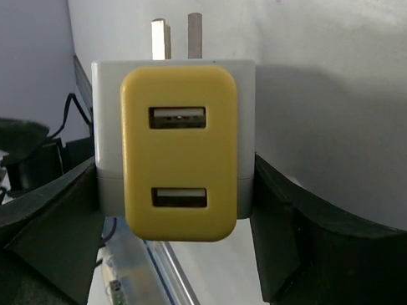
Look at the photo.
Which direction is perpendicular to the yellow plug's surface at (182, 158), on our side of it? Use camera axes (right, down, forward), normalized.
(-0.01, 0.23, -0.97)
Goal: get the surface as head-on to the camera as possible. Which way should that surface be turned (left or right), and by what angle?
Turn it right by 4°
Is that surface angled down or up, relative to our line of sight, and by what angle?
Down by 14°
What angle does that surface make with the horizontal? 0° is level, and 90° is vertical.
62°
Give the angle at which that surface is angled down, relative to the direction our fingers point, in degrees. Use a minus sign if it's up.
-43
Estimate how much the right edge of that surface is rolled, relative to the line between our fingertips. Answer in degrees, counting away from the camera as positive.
-2
